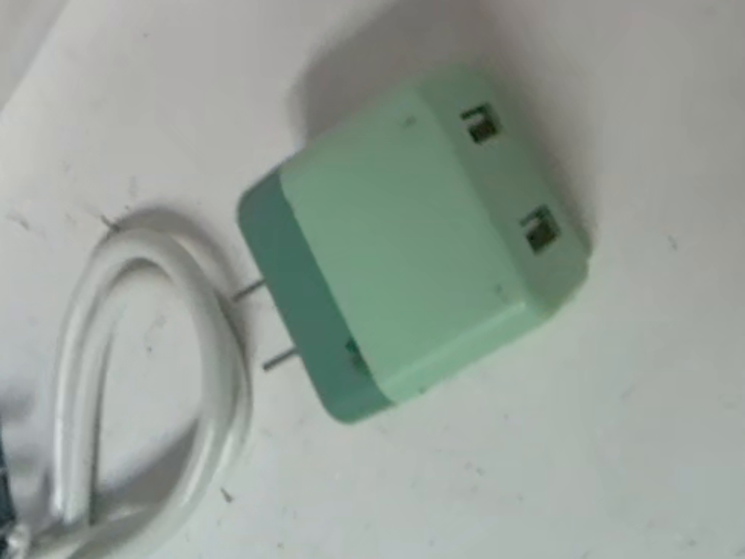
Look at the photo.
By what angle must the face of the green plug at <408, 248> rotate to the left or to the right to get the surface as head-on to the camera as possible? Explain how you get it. Normal (right, down, forward): x=-0.45, y=0.27, z=-0.85
Result: Turn it 26 deg to the right
